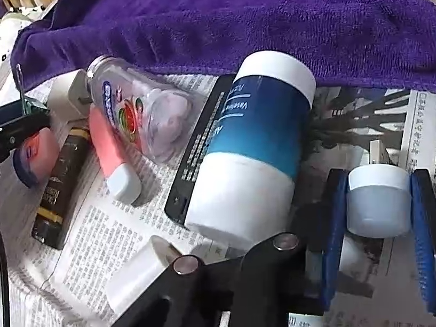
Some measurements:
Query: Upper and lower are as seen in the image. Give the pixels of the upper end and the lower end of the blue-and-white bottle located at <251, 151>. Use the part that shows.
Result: <283, 53> and <226, 250>
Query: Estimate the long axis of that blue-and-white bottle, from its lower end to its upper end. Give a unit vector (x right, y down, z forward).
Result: (0.31, -0.93, 0.22)
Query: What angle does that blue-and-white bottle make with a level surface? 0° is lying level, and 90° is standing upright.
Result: 5 degrees
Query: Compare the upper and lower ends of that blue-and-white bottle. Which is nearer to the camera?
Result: Lower
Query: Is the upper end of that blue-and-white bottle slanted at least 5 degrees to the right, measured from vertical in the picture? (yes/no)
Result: Yes
